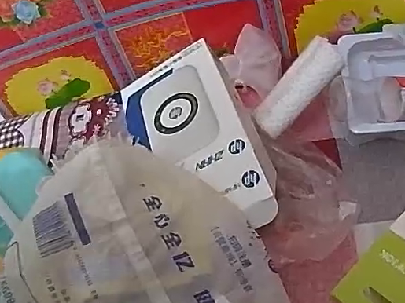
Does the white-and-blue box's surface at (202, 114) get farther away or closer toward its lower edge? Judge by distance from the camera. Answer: Closer.
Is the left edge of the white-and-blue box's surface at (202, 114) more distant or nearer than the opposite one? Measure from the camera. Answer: More distant.
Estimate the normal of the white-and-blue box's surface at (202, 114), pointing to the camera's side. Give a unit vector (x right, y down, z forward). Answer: [-0.44, -0.48, -0.76]
